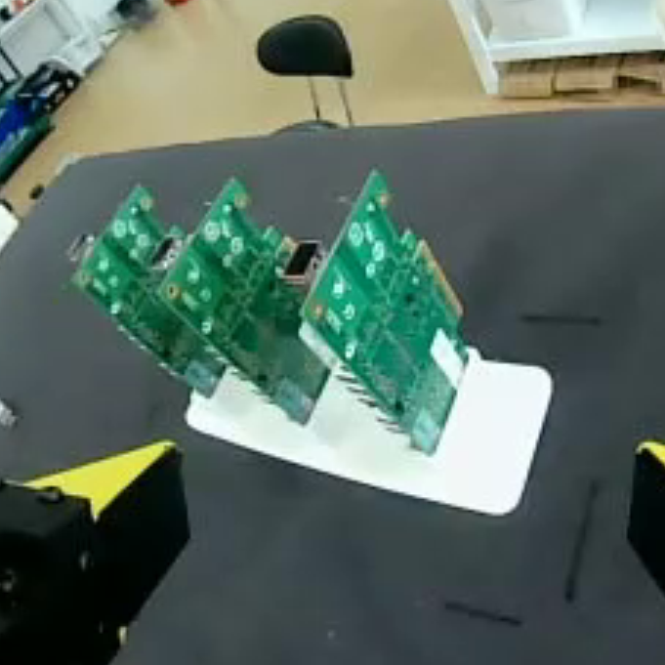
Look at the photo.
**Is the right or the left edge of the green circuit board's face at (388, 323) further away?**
right

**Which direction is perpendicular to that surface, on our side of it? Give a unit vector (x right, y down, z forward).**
(0.78, 0.13, -0.61)

